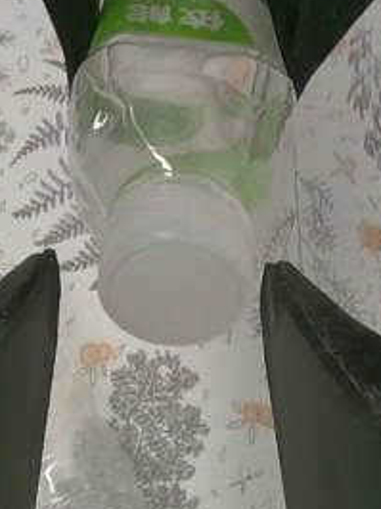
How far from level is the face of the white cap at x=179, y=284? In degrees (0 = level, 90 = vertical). 45°
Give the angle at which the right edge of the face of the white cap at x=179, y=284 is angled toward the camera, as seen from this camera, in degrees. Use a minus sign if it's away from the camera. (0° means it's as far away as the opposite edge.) -7
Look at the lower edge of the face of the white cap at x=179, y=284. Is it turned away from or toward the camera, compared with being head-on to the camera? Away from the camera
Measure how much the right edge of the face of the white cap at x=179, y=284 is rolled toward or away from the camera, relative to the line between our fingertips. 6° away from the camera
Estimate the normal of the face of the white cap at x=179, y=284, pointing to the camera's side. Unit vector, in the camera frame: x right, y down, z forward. (0.12, 0.52, -0.85)
